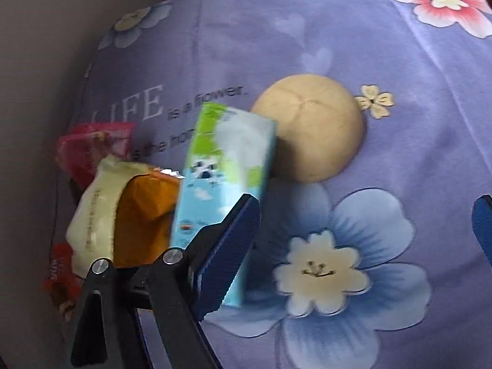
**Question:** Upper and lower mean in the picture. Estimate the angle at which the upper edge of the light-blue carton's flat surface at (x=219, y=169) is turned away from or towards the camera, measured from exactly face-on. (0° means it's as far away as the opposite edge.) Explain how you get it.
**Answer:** Normal (right, down, forward): [-0.17, -0.06, -0.98]
Result: 7° away

